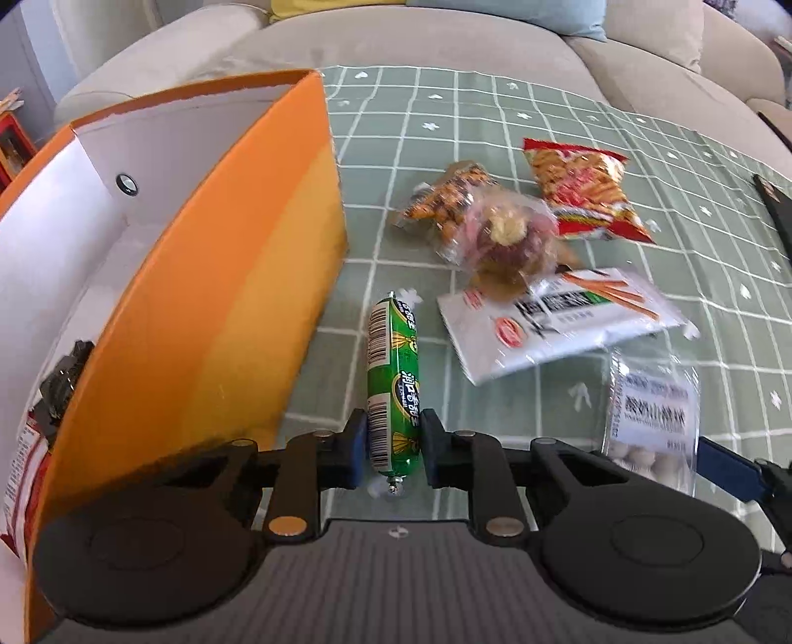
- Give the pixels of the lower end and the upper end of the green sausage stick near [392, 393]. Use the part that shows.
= [395, 496] and [391, 289]
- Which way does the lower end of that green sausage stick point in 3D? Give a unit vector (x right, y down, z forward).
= (0.02, 0.85, -0.53)
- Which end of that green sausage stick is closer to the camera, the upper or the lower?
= The lower end
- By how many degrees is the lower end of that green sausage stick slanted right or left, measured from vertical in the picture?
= 1 degree right
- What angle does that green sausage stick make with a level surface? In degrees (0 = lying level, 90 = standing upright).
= 0 degrees
